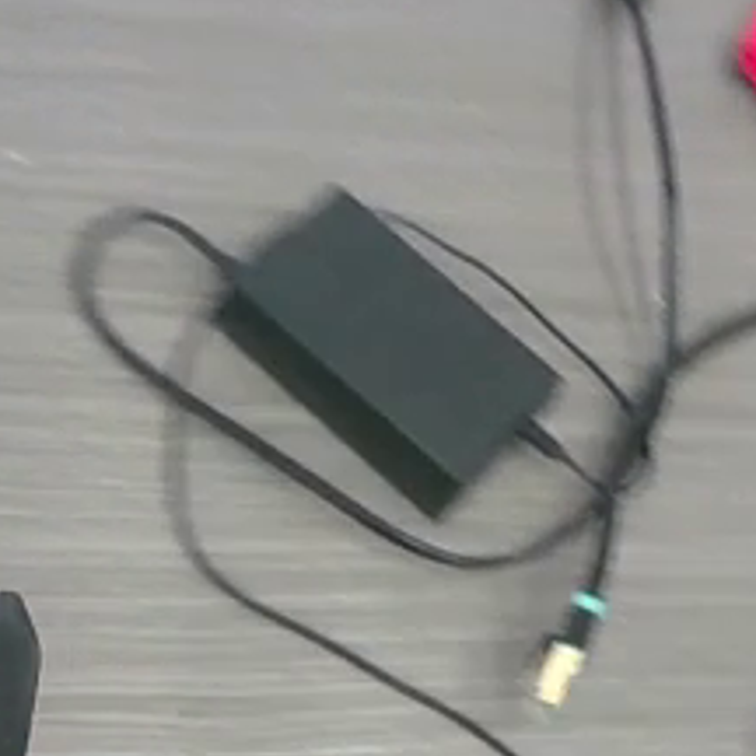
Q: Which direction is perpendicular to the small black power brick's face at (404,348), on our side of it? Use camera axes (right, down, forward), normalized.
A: (0.16, -0.46, -0.87)
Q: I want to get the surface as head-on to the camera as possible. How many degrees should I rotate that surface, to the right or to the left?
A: Turn it left by 12 degrees.
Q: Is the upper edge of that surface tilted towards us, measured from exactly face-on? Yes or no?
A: No.
